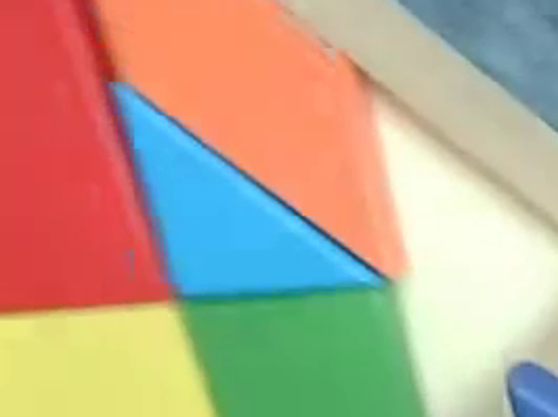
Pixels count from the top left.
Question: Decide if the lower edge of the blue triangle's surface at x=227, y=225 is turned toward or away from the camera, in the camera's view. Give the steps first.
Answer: Normal (right, down, forward): x=-0.38, y=0.25, z=-0.89
Result: Away.

